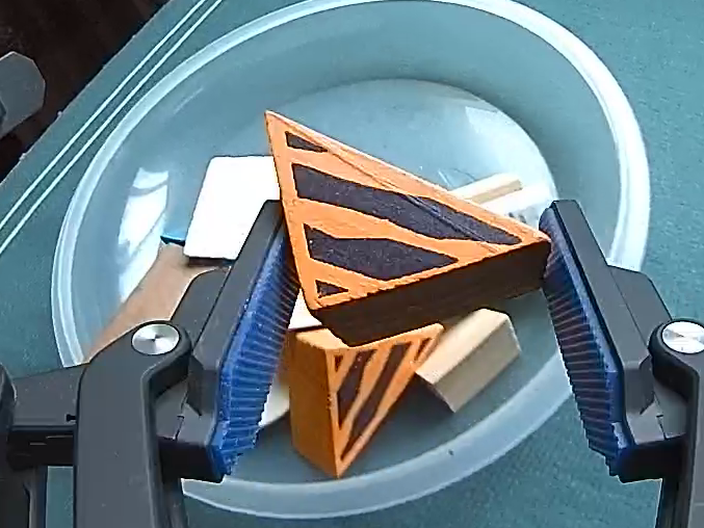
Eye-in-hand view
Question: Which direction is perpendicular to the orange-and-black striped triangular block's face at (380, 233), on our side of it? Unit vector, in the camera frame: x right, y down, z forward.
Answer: [-0.18, -0.39, -0.90]

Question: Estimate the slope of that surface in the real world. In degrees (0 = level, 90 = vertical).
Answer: 11 degrees

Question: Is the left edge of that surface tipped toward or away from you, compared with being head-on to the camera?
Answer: away from me

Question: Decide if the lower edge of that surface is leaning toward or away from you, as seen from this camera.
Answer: toward me

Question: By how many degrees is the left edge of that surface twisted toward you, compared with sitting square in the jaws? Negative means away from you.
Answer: -5

